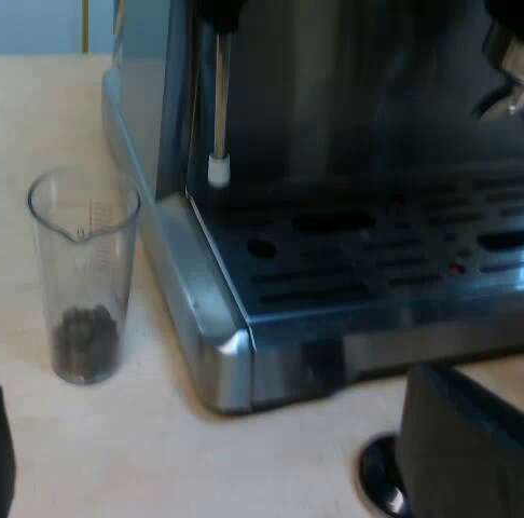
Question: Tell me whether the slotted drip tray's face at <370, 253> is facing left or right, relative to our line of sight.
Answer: Right.

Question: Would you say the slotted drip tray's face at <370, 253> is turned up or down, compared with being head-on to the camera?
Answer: Up.

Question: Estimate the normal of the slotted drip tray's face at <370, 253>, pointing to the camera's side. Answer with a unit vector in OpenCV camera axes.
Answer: (0.18, -0.74, -0.65)

